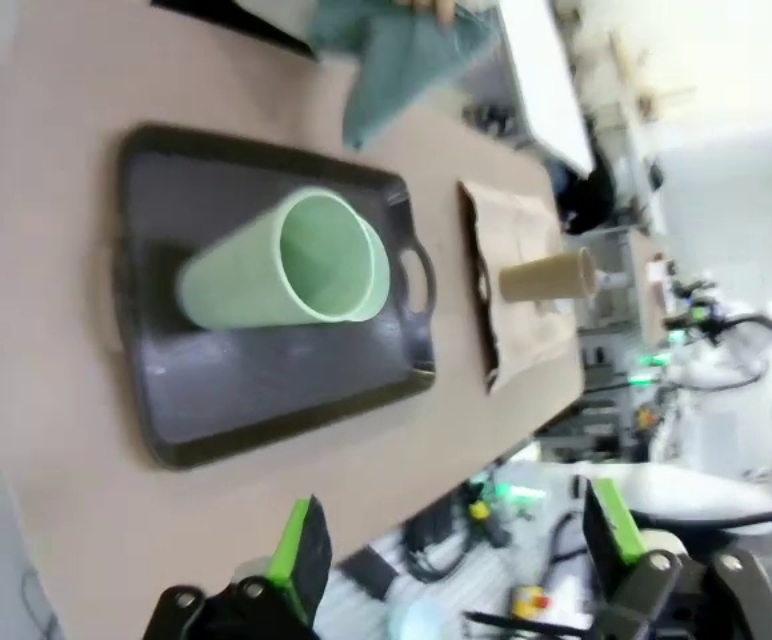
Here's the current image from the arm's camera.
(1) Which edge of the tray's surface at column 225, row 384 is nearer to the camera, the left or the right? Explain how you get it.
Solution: Normal (right, down, forward): x=0.75, y=-0.11, z=-0.65
Result: left
